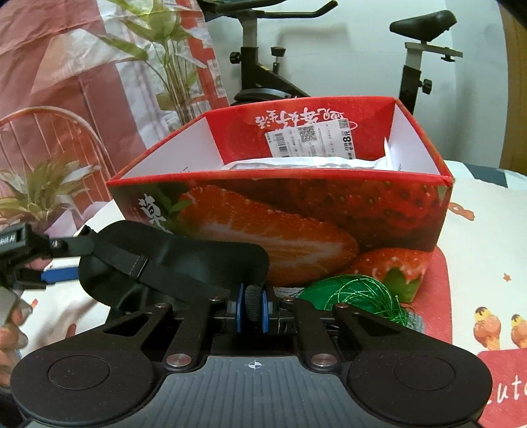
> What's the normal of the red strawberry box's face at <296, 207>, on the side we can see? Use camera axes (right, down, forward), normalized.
x=-0.32, y=0.60, z=-0.73
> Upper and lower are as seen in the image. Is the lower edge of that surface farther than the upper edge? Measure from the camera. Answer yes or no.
Yes.
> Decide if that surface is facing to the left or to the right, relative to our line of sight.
To the left.
